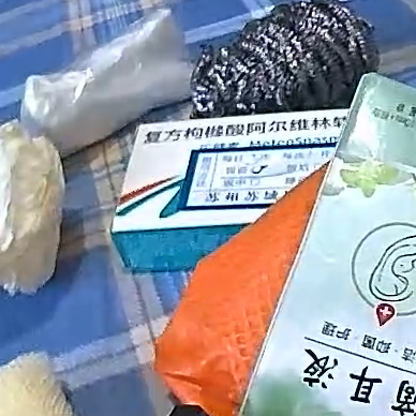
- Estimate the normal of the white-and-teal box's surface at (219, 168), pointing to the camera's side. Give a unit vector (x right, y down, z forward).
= (-0.19, -0.68, -0.71)
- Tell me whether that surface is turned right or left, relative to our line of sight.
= left
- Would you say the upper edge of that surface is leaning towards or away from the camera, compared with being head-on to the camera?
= away from the camera
